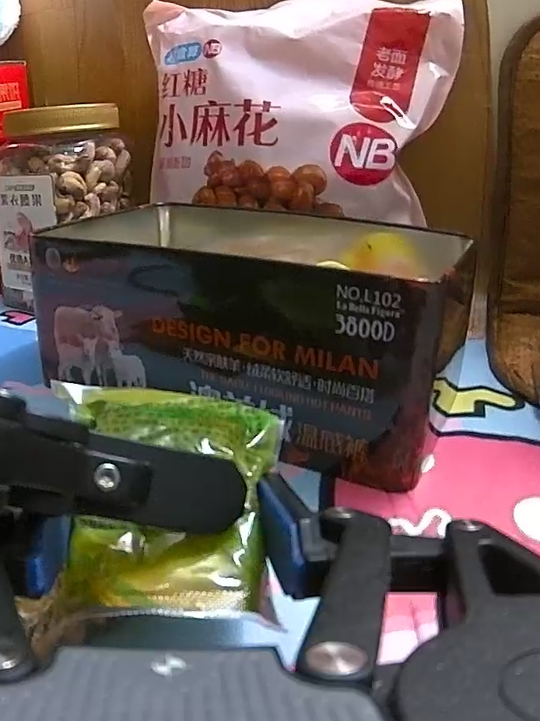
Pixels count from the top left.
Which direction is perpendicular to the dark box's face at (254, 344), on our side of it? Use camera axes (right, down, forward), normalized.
(-0.43, 0.33, -0.84)
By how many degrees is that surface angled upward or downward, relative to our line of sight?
down by 21°
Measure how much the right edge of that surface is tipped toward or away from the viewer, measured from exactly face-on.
toward by 29°
